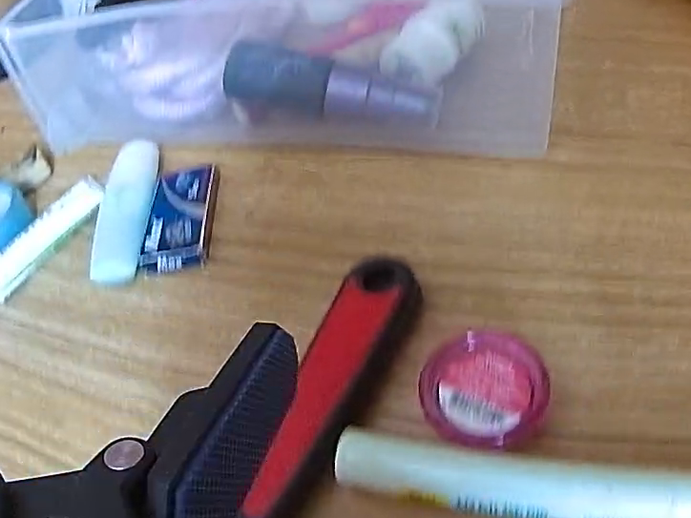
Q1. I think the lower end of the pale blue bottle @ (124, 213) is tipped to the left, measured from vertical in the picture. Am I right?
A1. Yes

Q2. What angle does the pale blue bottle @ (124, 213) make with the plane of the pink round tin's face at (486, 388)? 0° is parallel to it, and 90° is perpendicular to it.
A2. 2 degrees

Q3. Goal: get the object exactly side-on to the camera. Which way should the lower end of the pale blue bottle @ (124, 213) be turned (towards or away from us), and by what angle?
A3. Turn it 37 degrees away from us

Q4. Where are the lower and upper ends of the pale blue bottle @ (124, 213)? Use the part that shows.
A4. (108, 288) and (144, 139)

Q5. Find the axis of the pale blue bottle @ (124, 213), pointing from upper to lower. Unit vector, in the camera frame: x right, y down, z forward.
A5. [0.04, 0.82, -0.57]

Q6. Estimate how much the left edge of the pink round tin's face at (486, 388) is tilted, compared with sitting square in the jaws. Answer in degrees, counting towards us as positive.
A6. -1

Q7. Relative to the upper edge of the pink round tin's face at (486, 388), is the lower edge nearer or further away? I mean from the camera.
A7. Nearer

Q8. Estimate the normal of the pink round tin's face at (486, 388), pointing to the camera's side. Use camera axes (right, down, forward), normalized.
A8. [-0.22, -0.58, -0.79]

